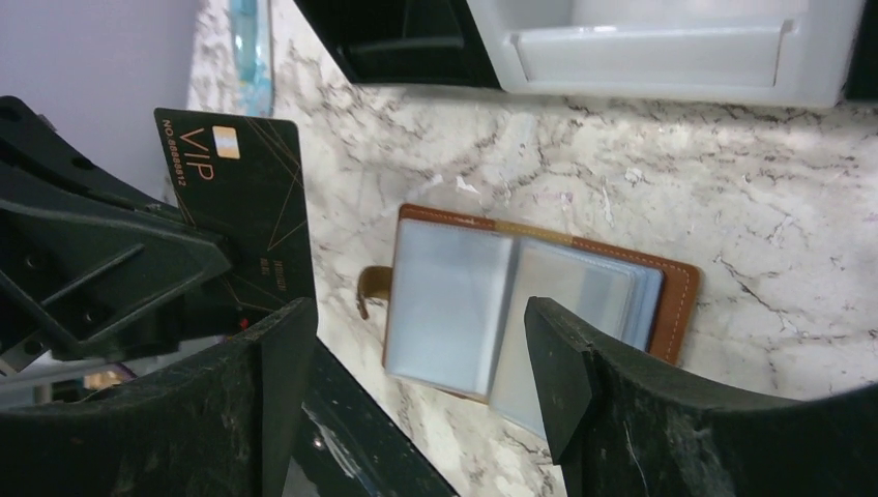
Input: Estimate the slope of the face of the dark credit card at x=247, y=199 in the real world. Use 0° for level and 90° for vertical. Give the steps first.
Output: Normal (right, down, forward): x=-0.15, y=0.48, z=-0.87
Up: x=-0.69, y=0.04, z=-0.72
Result: 42 deg
